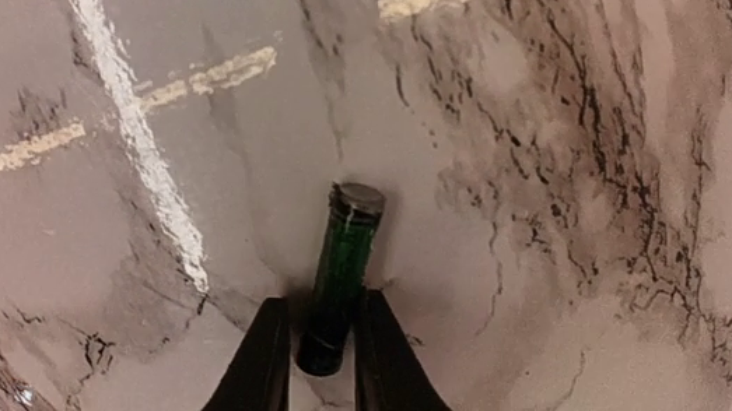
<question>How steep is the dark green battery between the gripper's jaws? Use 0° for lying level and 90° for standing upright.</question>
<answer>0 degrees</answer>
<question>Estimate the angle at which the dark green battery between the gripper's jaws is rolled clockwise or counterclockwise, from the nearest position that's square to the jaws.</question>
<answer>Clockwise by 11 degrees</answer>
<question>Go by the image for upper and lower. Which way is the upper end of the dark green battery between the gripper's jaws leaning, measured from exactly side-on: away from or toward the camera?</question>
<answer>Toward</answer>
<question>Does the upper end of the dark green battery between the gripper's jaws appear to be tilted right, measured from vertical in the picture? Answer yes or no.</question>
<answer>Yes</answer>
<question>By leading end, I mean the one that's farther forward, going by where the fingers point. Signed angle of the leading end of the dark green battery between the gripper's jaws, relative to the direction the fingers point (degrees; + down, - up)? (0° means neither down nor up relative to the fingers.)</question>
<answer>-71</answer>
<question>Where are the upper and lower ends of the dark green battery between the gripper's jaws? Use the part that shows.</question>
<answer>(x=362, y=184) and (x=315, y=376)</answer>
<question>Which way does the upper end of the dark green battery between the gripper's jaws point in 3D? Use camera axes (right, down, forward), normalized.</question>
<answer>[0.20, -0.91, -0.36]</answer>
